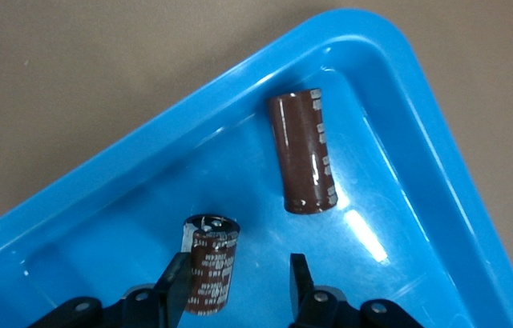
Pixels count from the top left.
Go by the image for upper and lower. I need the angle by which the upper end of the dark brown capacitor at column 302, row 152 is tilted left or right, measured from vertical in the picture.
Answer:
11 deg left
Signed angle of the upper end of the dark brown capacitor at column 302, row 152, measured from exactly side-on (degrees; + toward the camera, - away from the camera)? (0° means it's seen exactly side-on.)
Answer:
13
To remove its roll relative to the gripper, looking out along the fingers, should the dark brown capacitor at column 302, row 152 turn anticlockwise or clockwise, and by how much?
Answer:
turn it 11 deg clockwise
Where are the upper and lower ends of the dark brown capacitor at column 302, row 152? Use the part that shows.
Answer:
column 290, row 92 and column 314, row 213
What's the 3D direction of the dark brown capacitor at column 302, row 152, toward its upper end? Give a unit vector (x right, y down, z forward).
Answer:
(-0.22, -0.95, -0.22)
